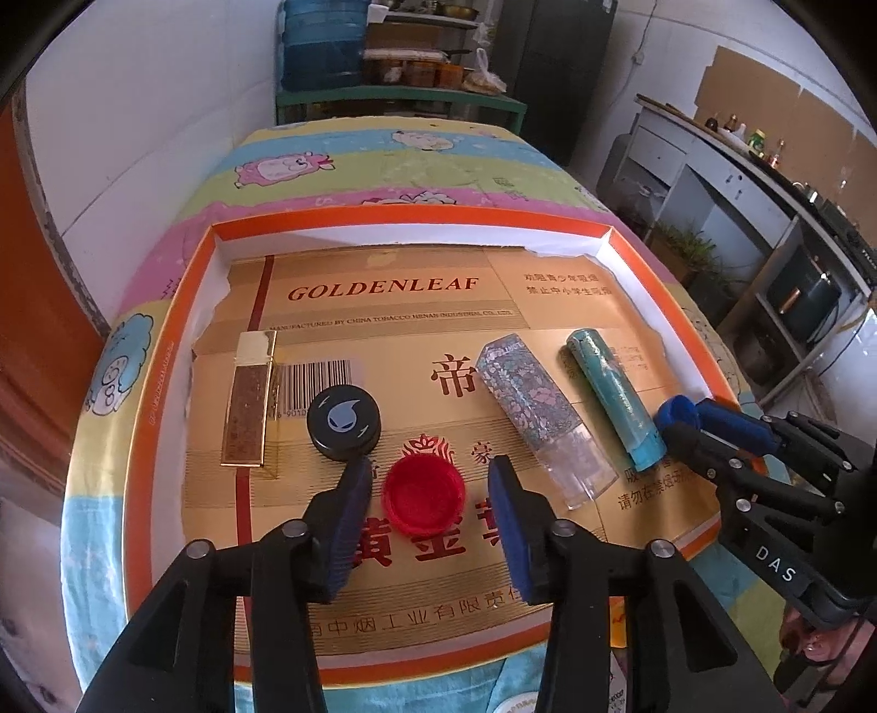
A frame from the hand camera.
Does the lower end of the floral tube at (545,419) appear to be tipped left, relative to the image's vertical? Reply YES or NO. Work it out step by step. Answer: Ends: lower (594,499); upper (492,340)
Result: NO
